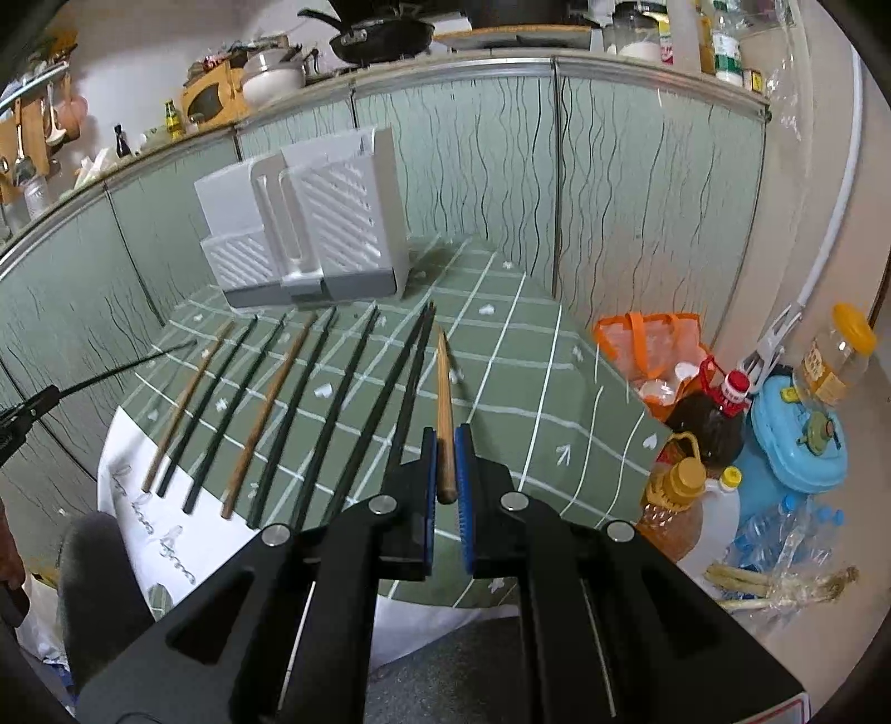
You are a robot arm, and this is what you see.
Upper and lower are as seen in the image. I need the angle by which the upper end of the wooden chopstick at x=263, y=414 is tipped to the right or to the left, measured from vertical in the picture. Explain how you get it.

Ends: upper x=313, y=314; lower x=223, y=517
Result: 24 degrees right.

